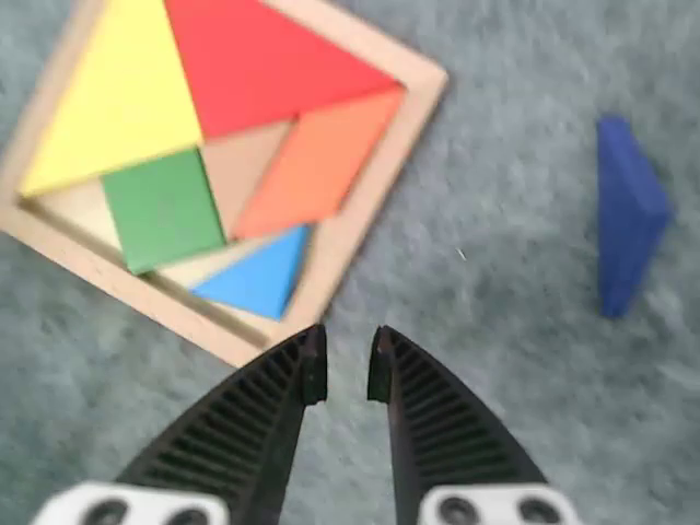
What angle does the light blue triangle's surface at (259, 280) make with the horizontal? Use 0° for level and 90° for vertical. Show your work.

Normal (right, down, forward): [-0.15, 0.01, -0.99]
Up: [-0.09, 0.03, -1.00]
Result: 4°

